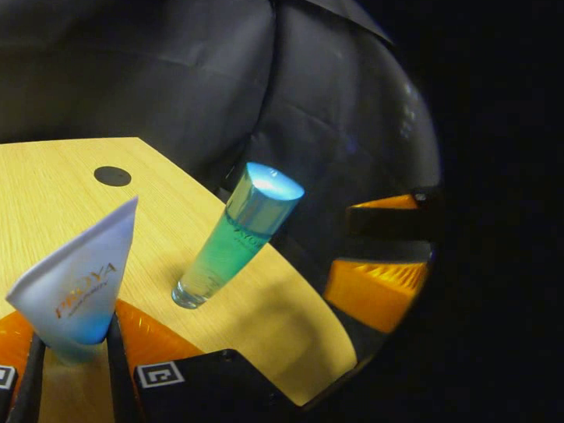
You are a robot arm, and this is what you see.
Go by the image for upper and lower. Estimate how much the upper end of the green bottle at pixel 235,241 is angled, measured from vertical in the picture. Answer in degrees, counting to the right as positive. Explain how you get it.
Ends: upper 280,171; lower 179,305
Result: 37
